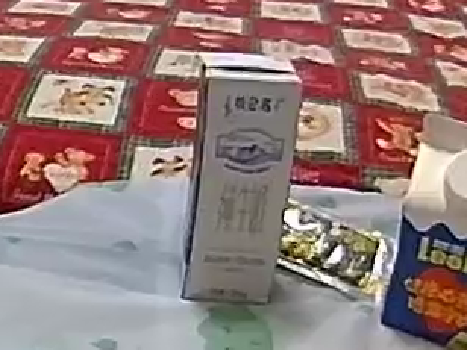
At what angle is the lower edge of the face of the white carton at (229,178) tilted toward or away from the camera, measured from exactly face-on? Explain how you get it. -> Normal (right, down, forward): x=0.15, y=0.42, z=-0.90
Result: 25° away
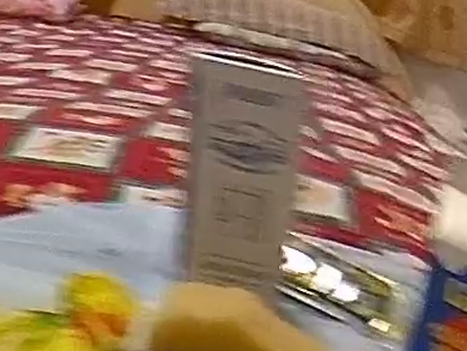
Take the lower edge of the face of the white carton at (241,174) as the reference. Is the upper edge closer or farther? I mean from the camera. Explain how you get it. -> Normal (right, down, forward): x=0.15, y=0.25, z=-0.96
Result: closer
